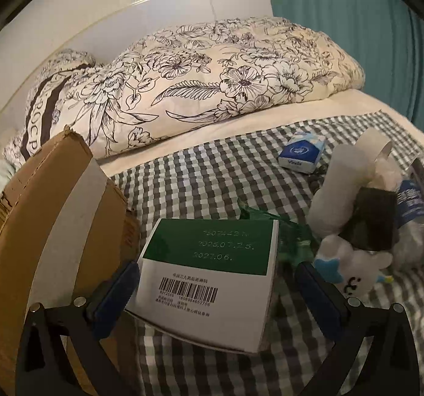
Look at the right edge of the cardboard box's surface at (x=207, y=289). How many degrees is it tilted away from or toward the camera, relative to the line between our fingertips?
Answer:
18° toward
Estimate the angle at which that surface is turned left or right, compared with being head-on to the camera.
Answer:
20° left
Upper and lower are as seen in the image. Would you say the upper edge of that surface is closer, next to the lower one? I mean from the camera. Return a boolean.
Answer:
False
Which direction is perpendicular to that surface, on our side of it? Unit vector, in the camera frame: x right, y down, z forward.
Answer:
(-0.31, -0.67, -0.68)
